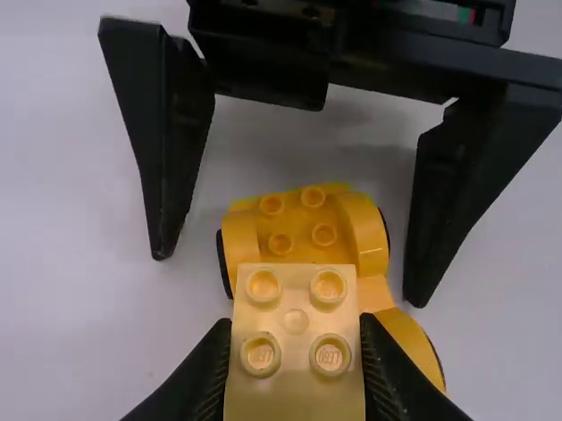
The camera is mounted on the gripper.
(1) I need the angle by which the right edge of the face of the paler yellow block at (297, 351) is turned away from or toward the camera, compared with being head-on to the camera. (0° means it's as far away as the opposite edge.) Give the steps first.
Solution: Normal (right, down, forward): x=-0.04, y=-0.49, z=-0.87
Result: 0°
